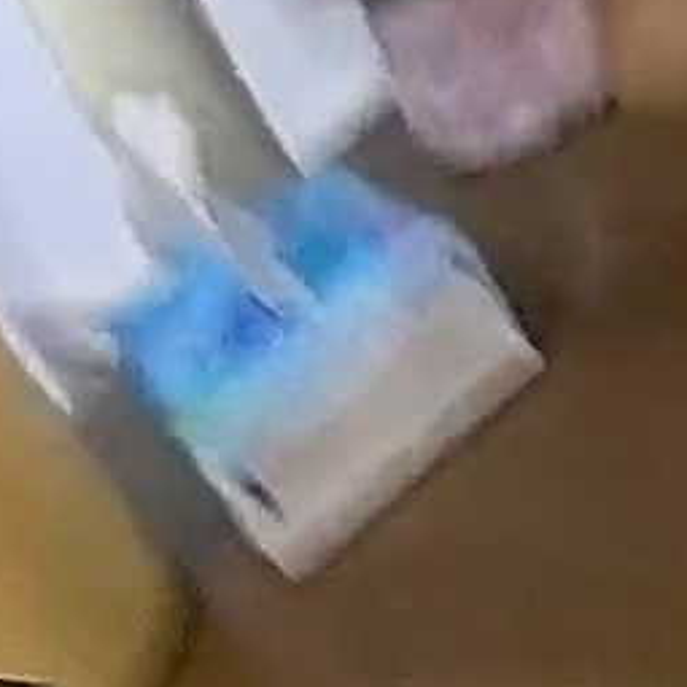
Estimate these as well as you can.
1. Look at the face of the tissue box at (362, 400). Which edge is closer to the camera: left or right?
left
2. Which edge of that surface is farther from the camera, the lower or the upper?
lower
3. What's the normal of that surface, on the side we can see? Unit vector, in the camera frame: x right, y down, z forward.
(0.29, 0.22, -0.93)
